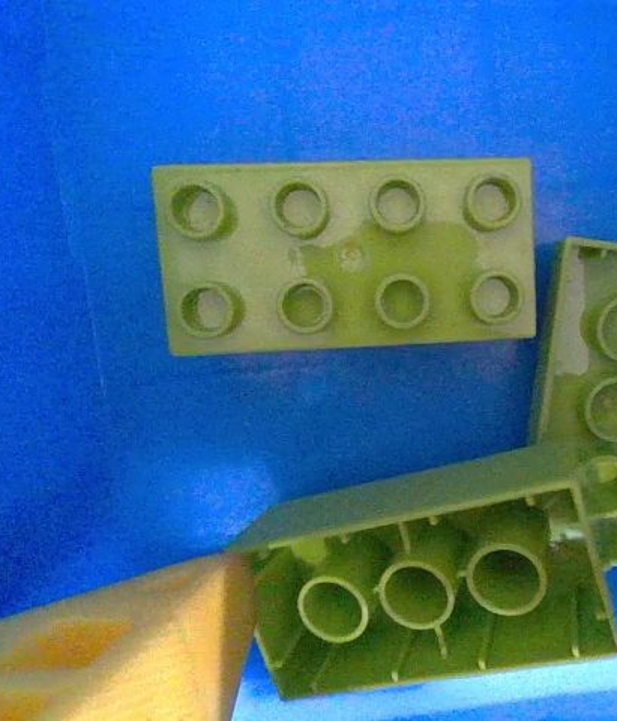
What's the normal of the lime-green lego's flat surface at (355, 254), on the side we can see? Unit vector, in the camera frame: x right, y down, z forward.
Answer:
x=-0.16, y=0.14, z=-0.98
